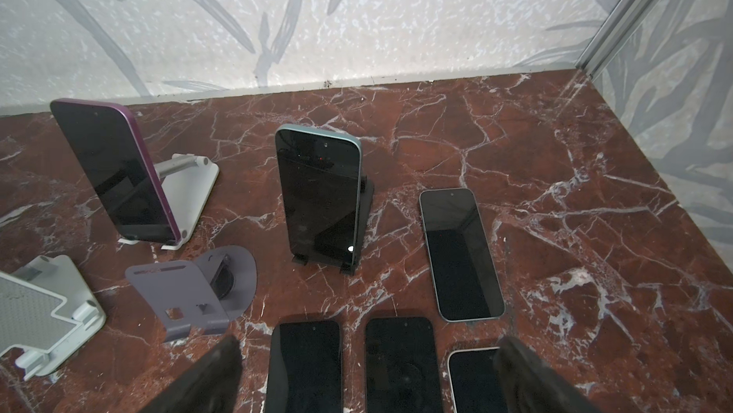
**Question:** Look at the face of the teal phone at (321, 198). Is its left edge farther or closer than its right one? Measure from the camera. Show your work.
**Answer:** Normal (right, down, forward): [-0.19, 0.64, -0.75]
Result: farther

